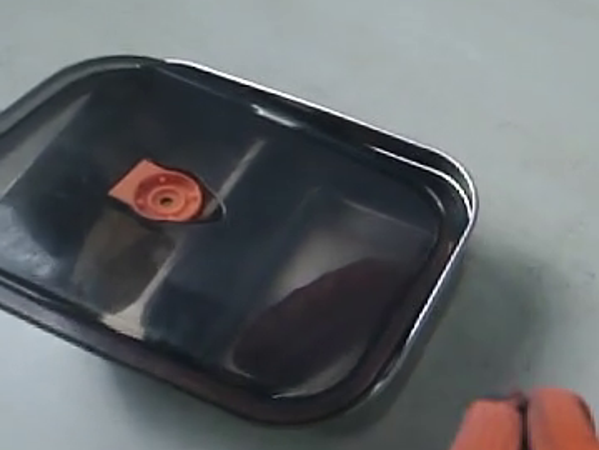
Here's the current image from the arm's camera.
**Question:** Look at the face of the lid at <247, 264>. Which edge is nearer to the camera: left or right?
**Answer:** right

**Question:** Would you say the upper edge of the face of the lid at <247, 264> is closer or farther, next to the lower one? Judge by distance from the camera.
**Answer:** farther

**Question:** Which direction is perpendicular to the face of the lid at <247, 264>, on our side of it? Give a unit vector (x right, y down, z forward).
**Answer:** x=-0.17, y=-0.48, z=-0.86

